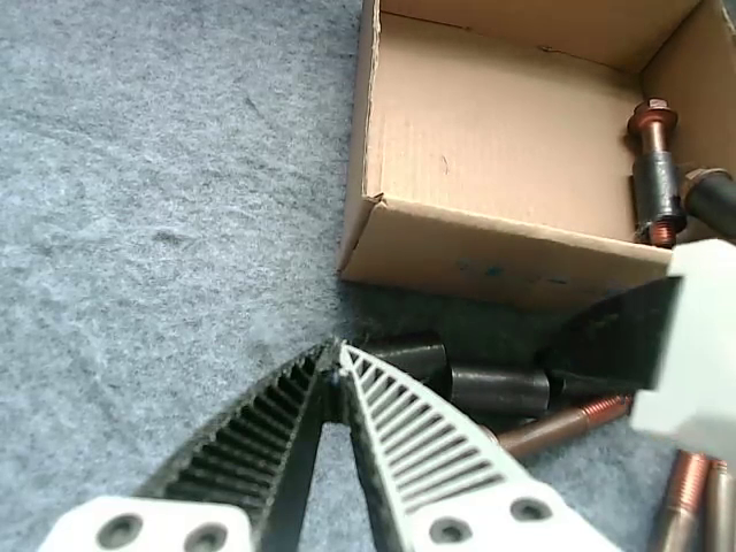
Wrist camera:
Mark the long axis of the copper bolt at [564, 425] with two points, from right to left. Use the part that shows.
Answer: [631, 400] and [501, 450]
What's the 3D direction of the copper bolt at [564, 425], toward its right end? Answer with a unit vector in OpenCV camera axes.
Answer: x=0.91, y=-0.19, z=0.38
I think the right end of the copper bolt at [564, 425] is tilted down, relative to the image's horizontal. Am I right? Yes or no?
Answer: No
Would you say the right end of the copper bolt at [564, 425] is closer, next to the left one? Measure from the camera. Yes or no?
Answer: No
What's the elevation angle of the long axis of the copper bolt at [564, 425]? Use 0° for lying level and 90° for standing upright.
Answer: 6 degrees
